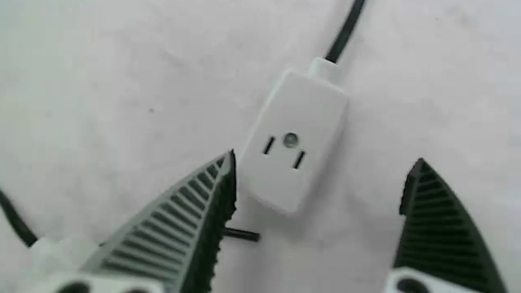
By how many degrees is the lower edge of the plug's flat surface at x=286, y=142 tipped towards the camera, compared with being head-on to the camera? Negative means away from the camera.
-2
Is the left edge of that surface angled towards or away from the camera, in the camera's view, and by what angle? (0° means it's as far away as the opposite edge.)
away by 5°
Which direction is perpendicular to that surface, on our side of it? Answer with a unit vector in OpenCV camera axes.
(-0.15, 0.05, -0.99)
